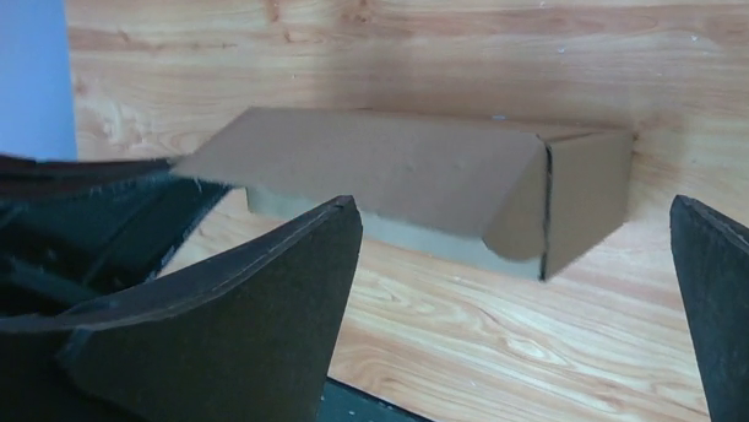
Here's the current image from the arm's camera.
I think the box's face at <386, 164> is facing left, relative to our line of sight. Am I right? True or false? True.
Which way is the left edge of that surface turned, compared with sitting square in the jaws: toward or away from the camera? Away.
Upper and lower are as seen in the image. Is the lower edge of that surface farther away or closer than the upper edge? Closer.
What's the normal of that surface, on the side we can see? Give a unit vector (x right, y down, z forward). (-0.40, -0.70, -0.59)
